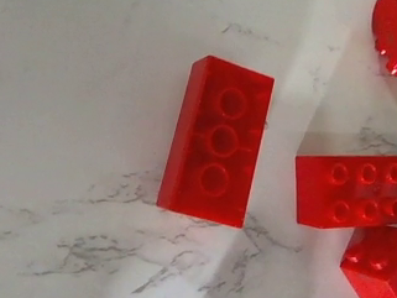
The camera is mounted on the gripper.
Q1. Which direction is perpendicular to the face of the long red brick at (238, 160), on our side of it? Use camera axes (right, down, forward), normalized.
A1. [0.35, -0.06, -0.93]

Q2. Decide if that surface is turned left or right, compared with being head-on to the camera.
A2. right

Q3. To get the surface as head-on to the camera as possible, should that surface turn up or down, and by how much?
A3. turn it 2 degrees down

